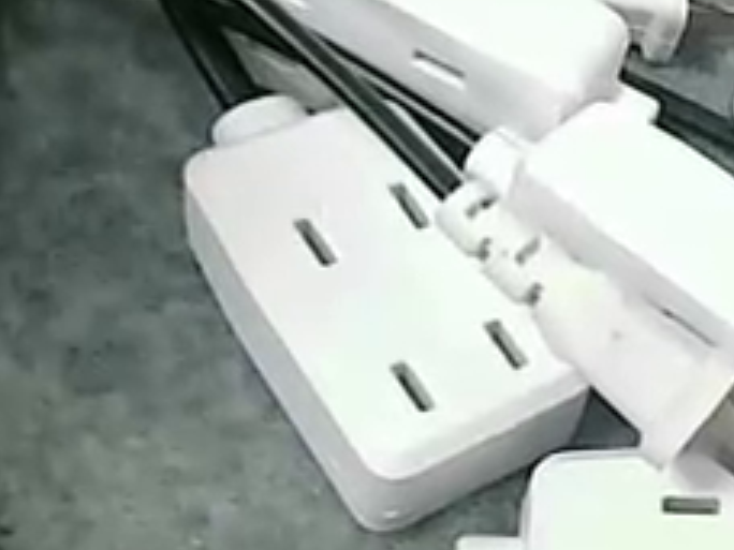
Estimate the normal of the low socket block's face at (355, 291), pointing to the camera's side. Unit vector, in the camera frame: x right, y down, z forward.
[-0.06, -0.44, -0.89]
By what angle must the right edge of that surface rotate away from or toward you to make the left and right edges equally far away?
turn it away from me by 4°
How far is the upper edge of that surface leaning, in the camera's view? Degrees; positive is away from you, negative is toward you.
26
